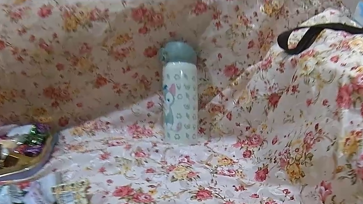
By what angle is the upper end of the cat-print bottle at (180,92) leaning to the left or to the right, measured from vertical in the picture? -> To the left by 1°.
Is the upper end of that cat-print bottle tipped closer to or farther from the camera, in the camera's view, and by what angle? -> Farther from the camera by 6°.
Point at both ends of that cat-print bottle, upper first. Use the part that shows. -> (178,41) and (180,143)
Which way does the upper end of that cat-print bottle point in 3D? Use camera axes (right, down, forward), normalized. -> [0.01, -1.00, 0.07]
